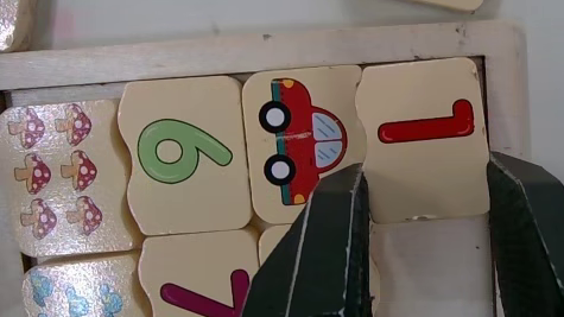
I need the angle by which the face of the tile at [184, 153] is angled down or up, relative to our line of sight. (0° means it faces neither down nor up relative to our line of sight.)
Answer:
down by 8 deg
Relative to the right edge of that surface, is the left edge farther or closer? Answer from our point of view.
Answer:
farther
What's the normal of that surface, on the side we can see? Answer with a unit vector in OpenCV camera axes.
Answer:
x=-0.18, y=0.14, z=-0.97
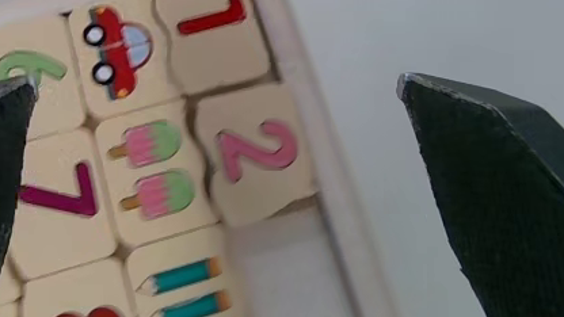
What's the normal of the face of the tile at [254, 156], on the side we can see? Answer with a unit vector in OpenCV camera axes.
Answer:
x=0.18, y=-0.07, z=-0.98
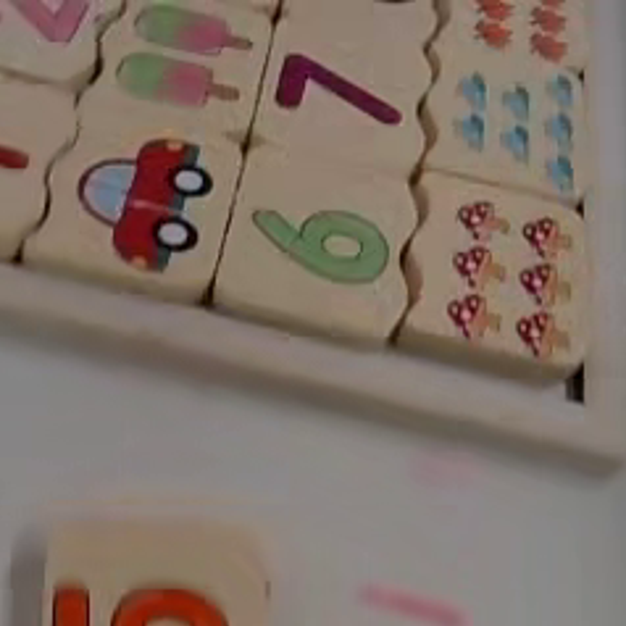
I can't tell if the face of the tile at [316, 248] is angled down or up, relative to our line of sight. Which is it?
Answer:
up
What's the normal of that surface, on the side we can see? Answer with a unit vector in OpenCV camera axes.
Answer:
x=0.28, y=-0.67, z=-0.69
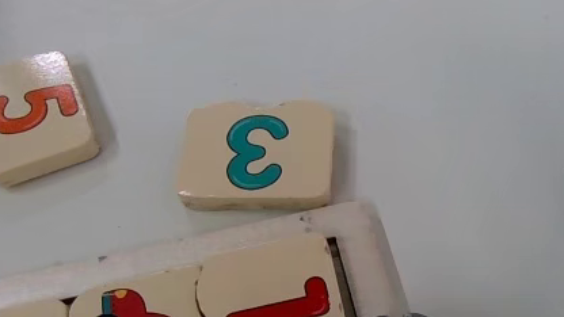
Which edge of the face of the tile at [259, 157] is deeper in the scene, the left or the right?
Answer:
the left edge
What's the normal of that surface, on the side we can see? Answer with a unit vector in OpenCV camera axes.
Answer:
x=-0.15, y=-0.64, z=-0.75
